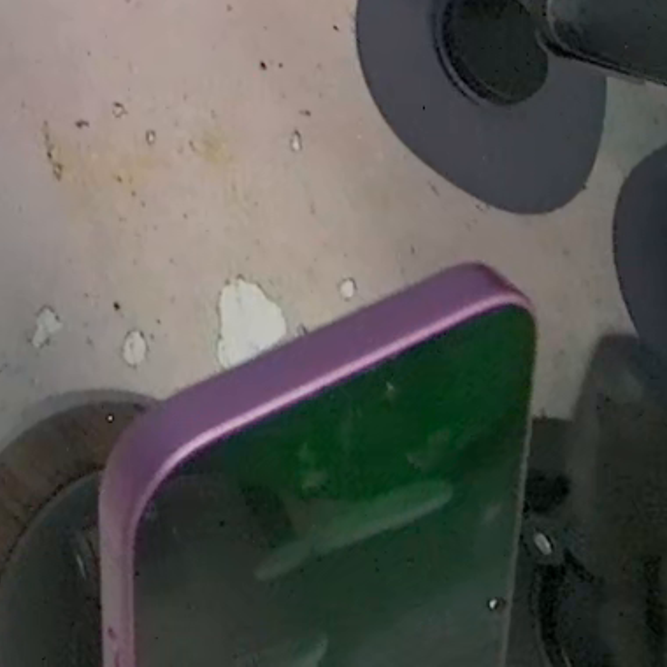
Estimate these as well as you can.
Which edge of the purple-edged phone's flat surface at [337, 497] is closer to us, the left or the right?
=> Left
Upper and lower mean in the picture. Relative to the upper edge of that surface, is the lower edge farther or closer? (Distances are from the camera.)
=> Farther
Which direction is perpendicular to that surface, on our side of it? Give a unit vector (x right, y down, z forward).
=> (0.60, 0.56, -0.58)
